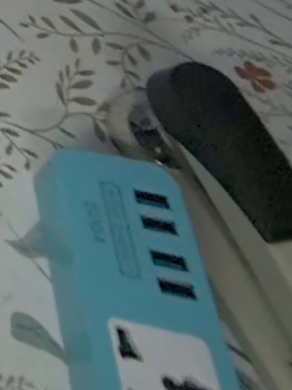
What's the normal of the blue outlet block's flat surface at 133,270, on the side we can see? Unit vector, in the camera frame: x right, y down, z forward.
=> [0.36, -0.33, -0.87]
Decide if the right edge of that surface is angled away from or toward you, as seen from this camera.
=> away
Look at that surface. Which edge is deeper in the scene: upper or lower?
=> upper
